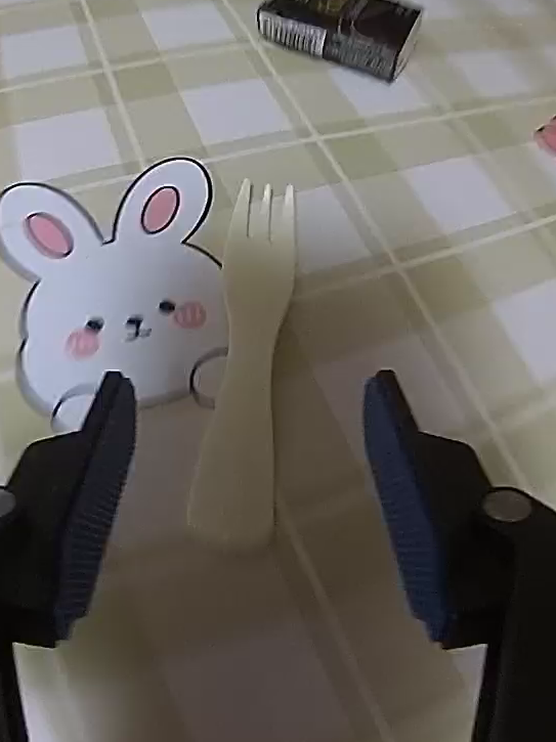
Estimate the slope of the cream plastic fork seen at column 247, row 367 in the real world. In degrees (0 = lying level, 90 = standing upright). 0 degrees
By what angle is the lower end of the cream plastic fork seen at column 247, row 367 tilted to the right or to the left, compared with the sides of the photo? to the left by 6 degrees
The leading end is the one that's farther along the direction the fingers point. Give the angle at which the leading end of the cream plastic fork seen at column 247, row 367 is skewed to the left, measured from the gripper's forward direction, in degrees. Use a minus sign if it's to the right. -7
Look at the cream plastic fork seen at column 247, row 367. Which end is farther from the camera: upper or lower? the upper end
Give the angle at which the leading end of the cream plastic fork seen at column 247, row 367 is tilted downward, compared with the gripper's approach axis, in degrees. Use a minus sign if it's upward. -34
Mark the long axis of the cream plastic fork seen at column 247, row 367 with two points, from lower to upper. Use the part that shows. column 227, row 550 and column 266, row 183
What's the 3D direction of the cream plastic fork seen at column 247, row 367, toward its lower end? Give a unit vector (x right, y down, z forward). (-0.07, 0.89, -0.46)
